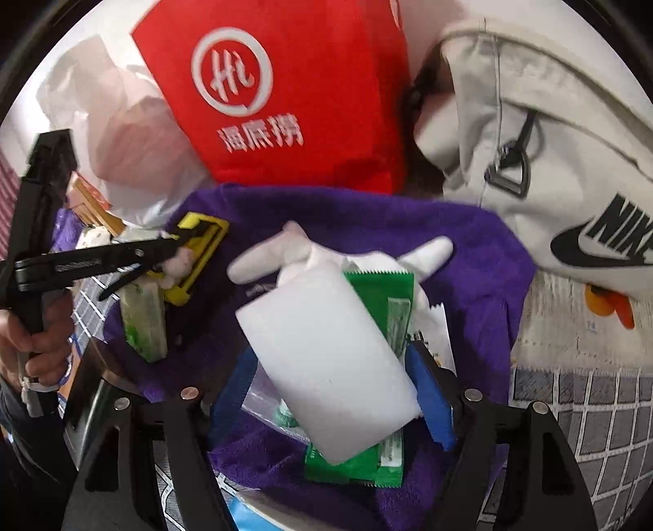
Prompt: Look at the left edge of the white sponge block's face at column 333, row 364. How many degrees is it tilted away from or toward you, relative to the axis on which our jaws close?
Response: 7 degrees away from me

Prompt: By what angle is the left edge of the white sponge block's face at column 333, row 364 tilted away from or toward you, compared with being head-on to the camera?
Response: 6 degrees away from me

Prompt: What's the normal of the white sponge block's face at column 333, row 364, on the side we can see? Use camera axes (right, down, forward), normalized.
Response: (-0.13, -0.30, -0.94)

